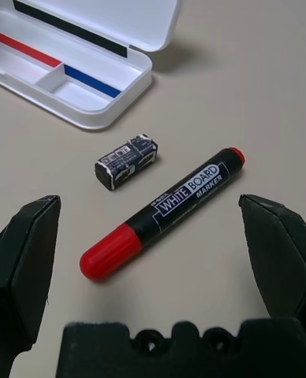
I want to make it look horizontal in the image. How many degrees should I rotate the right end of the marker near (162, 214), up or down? turn it down by 37 deg
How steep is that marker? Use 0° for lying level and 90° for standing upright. 1 deg
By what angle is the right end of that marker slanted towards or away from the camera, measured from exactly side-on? away by 27 deg
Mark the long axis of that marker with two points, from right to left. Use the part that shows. (242, 154) and (83, 273)
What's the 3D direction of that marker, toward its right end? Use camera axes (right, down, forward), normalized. [0.73, -0.52, 0.44]
